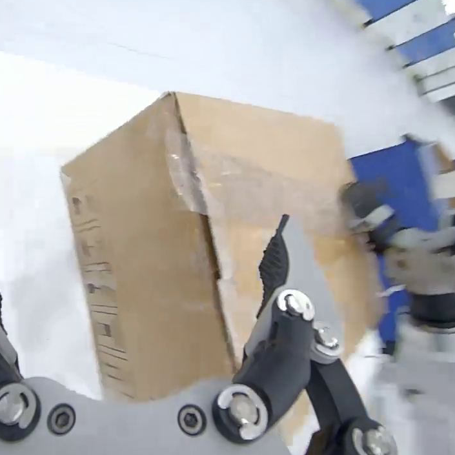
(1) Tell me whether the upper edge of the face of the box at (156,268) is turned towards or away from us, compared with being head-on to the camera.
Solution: towards
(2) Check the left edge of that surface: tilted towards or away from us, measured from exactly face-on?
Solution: away
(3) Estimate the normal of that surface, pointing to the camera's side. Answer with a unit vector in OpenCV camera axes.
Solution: (-0.54, 0.16, -0.83)
